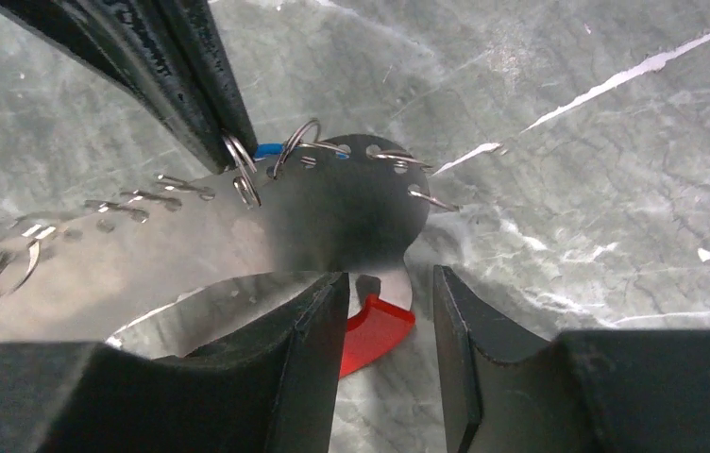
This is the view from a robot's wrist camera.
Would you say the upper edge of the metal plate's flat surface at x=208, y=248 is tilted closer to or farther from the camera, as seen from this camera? Closer.
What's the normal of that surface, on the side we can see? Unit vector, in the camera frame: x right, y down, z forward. x=0.11, y=0.26, z=-0.96
